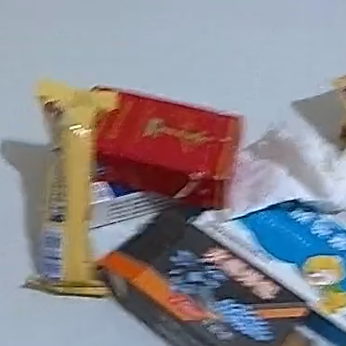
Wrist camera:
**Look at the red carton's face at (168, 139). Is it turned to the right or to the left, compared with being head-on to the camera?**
to the right

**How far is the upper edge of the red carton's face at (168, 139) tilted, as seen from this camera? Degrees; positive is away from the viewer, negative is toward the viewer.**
48

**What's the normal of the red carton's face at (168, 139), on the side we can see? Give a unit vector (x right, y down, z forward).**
[0.11, -0.69, -0.71]

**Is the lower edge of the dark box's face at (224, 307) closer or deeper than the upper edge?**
closer

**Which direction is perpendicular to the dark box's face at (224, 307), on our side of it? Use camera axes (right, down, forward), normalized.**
[0.13, -0.70, -0.70]

